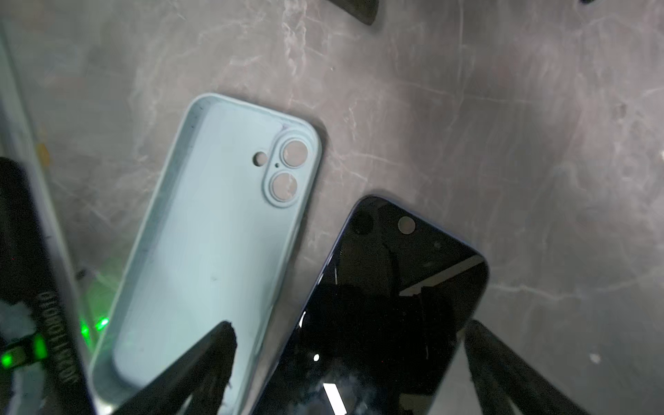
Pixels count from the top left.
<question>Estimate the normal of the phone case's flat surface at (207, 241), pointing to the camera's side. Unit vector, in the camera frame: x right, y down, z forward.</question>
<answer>(-0.08, -0.07, -0.99)</answer>
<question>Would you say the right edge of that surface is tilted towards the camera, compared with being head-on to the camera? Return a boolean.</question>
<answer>True</answer>
